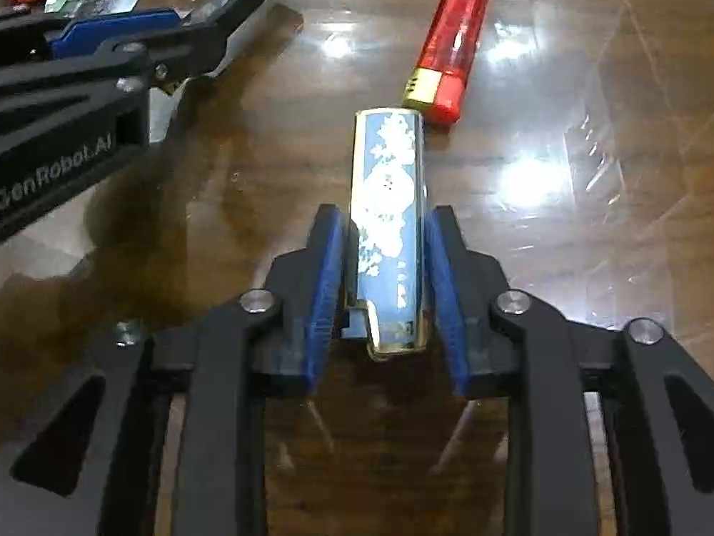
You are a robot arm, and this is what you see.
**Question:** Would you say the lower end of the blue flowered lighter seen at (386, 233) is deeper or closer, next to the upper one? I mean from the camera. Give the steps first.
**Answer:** Ends: lower (380, 358); upper (393, 108)
Axis, upper to lower (right, down, forward): (-0.08, 0.96, -0.28)
Result: closer

